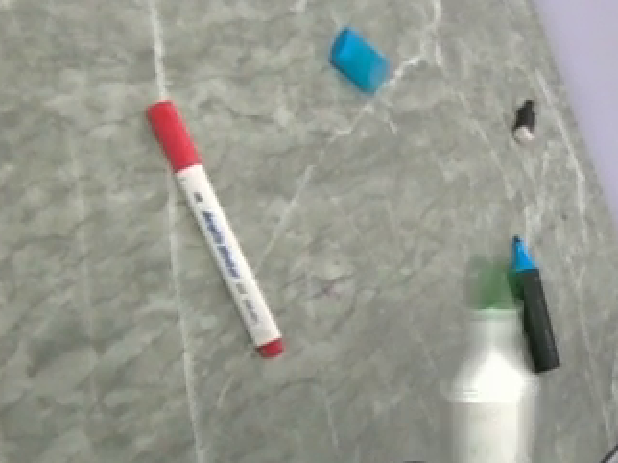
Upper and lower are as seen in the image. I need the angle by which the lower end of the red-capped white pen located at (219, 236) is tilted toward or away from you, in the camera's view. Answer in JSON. {"direction": "toward", "degrees": 8}
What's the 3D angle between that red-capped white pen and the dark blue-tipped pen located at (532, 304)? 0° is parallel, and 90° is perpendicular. 12 deg.
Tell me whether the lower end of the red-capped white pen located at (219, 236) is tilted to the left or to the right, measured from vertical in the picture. Right.
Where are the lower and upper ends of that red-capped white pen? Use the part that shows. (274, 356) and (157, 102)
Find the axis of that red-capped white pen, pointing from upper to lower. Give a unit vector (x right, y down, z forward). x=0.38, y=0.92, z=-0.10
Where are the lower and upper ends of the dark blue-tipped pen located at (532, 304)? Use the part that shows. (548, 371) and (516, 236)
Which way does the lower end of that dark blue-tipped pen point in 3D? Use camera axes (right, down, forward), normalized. x=0.21, y=0.95, z=-0.21
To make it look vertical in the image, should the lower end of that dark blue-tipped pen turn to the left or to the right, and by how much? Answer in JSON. {"turn": "left", "degrees": 13}
